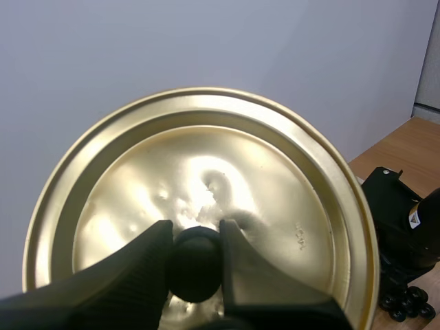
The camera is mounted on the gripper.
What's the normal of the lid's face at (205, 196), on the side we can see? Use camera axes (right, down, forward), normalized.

x=-0.05, y=-0.14, z=-0.99

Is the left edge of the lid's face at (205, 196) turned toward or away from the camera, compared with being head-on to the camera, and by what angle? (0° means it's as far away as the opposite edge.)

6° away from the camera

